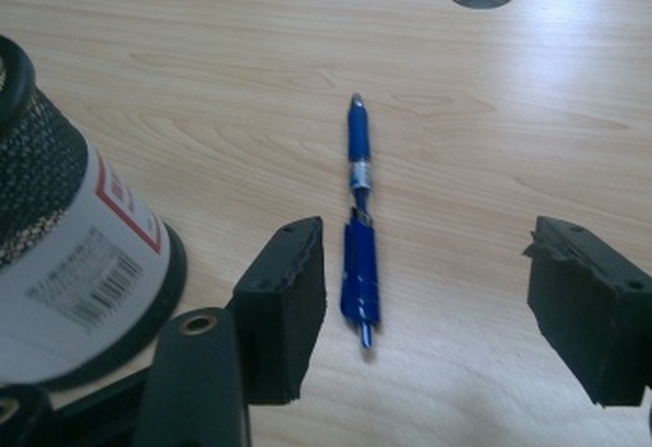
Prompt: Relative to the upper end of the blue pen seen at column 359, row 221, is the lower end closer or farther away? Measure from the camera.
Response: closer

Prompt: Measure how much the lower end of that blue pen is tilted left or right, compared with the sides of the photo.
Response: 1 degree right

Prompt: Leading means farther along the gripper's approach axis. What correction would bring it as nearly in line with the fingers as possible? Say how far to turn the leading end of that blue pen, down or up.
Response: turn it 39 degrees down

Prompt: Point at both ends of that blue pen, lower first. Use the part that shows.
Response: column 362, row 347 and column 358, row 94

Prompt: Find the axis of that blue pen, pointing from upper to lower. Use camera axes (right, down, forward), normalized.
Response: x=-0.03, y=0.83, z=-0.55

